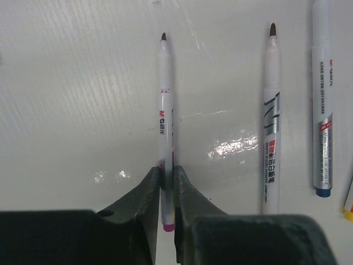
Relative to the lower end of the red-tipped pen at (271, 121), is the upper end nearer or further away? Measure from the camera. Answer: nearer
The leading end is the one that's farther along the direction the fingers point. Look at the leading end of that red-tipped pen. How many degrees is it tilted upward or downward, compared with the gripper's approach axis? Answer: upward by 57 degrees
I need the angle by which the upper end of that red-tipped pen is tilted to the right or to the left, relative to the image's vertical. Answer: 0 degrees
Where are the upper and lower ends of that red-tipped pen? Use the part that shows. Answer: (271, 23) and (270, 214)
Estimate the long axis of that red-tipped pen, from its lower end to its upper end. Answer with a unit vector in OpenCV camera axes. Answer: (-0.10, -0.97, -0.24)
